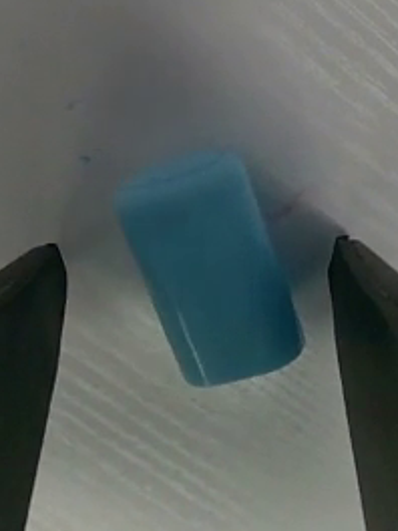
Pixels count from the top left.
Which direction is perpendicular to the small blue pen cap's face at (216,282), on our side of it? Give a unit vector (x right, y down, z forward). x=-0.11, y=0.39, z=-0.91
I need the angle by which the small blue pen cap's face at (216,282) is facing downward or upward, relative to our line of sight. Down by 24°
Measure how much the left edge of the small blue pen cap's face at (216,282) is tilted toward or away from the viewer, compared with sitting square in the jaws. Away by 4°
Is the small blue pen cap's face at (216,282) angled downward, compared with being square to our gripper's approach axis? No
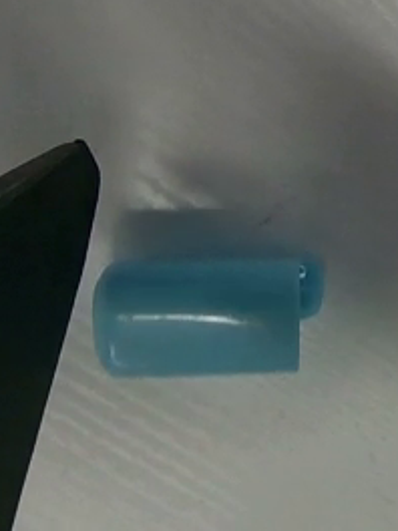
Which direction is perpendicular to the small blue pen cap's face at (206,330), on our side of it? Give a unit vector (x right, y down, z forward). x=-0.12, y=0.31, z=-0.94
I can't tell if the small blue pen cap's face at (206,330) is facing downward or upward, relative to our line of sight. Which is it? Down
